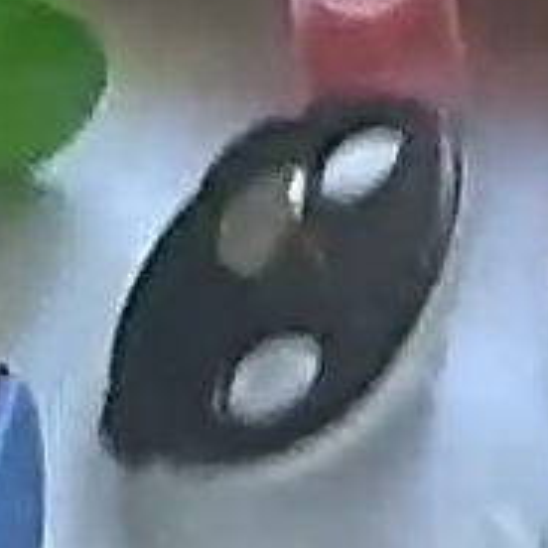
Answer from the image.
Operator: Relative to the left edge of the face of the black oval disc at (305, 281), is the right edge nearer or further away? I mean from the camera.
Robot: Nearer
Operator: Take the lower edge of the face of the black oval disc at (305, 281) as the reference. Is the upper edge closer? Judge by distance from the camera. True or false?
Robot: False
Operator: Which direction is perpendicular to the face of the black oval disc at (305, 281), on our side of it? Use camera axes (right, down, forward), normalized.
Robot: [-0.53, -0.54, -0.65]
